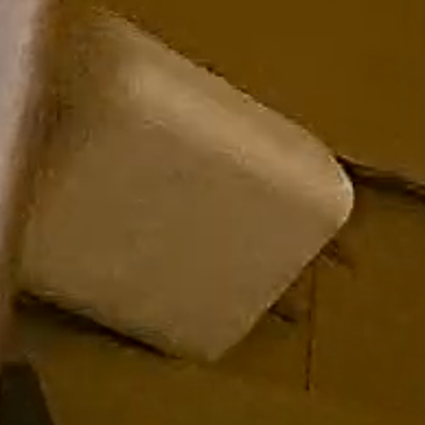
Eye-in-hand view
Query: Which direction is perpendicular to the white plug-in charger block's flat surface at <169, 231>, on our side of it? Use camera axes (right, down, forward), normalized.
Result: x=0.15, y=0.58, z=-0.80
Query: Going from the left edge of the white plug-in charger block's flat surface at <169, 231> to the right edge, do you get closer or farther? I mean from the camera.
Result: farther
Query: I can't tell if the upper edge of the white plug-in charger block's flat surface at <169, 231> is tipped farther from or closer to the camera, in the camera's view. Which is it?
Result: closer
